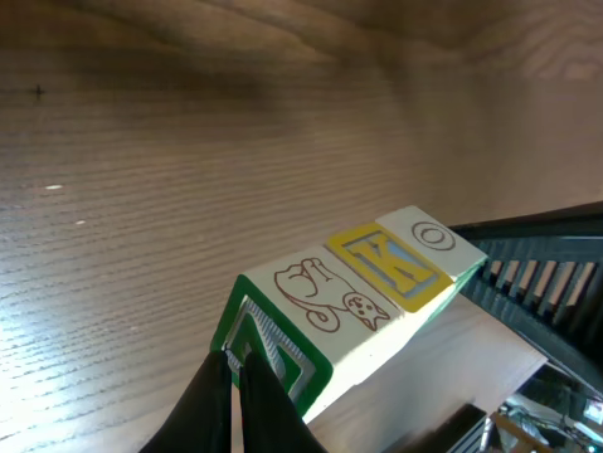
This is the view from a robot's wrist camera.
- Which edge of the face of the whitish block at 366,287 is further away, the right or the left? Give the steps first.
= Normal (right, down, forward): [0.31, -0.78, -0.54]
Result: right
